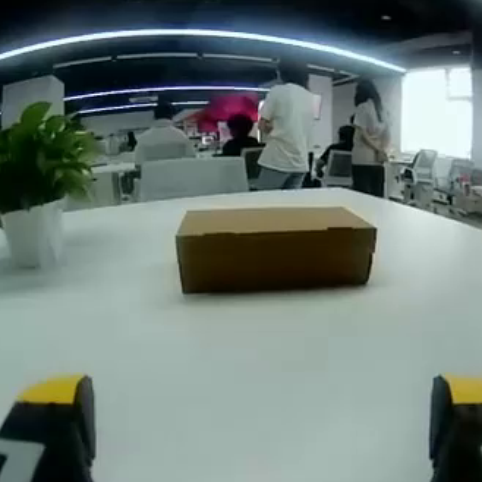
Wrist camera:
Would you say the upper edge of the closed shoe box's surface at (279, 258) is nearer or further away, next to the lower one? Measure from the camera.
Nearer
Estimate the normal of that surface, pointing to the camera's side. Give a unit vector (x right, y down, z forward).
[0.05, 0.36, -0.93]
